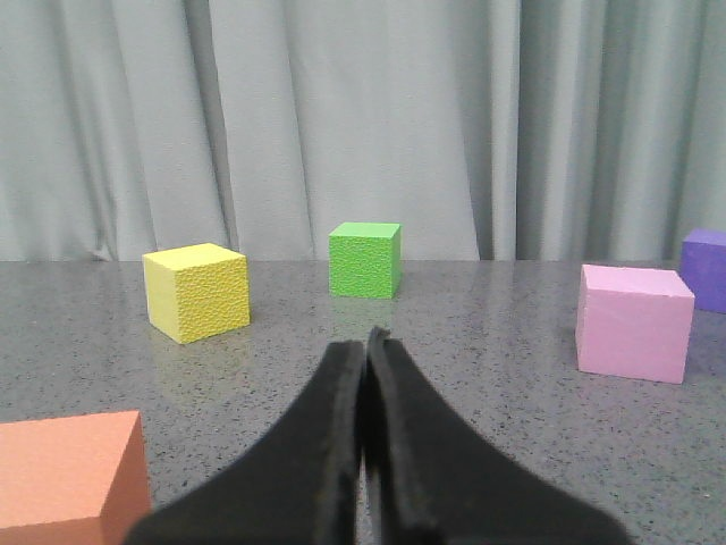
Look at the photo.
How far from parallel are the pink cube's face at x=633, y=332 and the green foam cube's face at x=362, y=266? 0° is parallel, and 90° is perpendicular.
8°

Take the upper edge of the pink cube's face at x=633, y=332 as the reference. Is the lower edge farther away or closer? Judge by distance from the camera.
farther away

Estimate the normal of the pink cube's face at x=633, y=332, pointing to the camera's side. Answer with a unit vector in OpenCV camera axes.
[-0.32, 0.28, -0.90]

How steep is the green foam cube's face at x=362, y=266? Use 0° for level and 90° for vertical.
88°

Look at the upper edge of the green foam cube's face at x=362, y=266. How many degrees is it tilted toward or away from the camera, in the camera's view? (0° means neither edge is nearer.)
18° toward the camera

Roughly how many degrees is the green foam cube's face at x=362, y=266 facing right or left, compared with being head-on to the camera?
11° left

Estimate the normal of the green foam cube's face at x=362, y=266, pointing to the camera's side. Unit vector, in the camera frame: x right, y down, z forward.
[-0.18, 0.31, -0.93]

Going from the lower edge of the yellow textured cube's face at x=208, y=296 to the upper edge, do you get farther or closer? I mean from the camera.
closer

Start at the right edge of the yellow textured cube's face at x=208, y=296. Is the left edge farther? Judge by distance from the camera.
nope

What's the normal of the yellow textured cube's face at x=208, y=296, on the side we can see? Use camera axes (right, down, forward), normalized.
[0.65, 0.24, -0.72]

